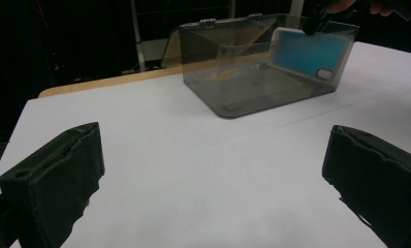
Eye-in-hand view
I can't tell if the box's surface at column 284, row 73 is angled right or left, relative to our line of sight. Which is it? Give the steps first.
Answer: Normal (right, down, forward): x=0.42, y=0.52, z=-0.74
Result: right
